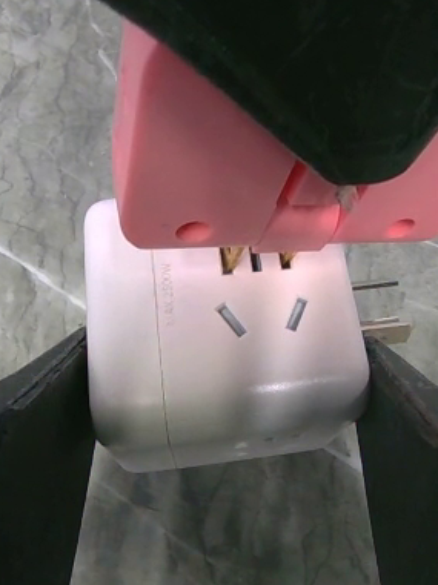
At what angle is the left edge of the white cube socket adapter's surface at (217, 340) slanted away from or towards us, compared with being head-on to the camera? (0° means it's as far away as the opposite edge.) towards by 1 degree
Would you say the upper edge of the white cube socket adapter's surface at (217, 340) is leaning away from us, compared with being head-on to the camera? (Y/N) Y
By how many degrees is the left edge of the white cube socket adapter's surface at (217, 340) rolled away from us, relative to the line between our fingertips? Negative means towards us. -5
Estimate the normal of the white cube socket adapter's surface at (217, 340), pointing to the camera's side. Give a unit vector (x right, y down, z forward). x=0.02, y=-0.37, z=-0.93
